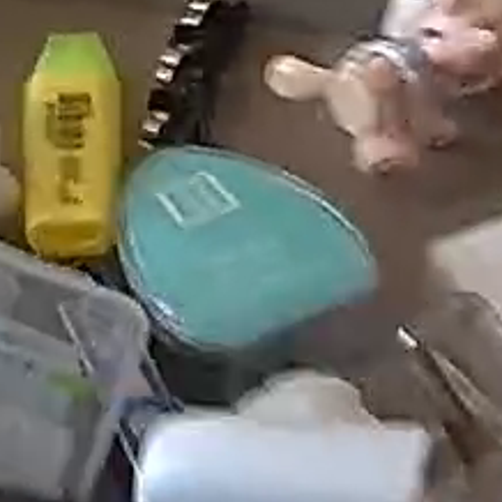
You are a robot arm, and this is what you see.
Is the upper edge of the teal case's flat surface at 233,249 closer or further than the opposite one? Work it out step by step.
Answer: Normal (right, down, forward): x=0.00, y=-0.73, z=-0.68
Result: further
